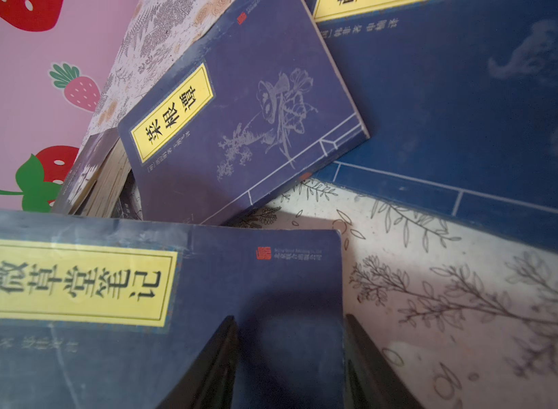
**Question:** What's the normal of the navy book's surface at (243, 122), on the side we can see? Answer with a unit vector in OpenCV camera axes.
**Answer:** [-0.56, -0.12, -0.82]

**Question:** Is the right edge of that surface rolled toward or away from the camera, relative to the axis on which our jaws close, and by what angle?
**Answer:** toward the camera by 32 deg

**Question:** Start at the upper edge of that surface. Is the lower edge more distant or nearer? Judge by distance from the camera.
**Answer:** nearer

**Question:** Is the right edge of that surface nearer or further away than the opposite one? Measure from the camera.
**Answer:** nearer

